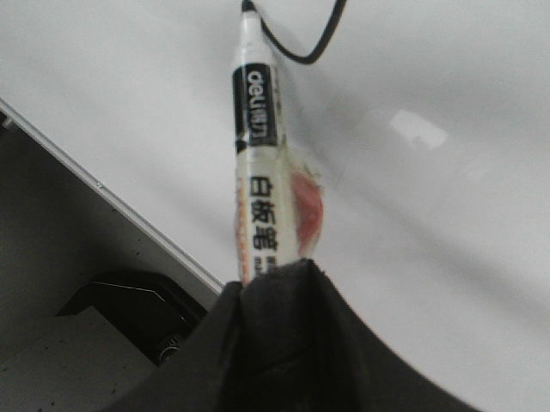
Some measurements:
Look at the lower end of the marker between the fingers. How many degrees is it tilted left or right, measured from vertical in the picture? right by 5°
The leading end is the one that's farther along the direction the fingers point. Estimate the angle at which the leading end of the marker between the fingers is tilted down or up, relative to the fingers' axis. up by 47°
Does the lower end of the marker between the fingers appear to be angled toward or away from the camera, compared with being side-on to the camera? toward
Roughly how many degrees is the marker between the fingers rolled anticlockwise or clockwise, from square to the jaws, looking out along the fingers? anticlockwise by 5°
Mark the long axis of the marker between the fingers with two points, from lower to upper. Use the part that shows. (x=272, y=282) and (x=248, y=1)
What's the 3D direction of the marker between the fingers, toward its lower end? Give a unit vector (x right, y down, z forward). x=0.09, y=0.93, z=-0.35
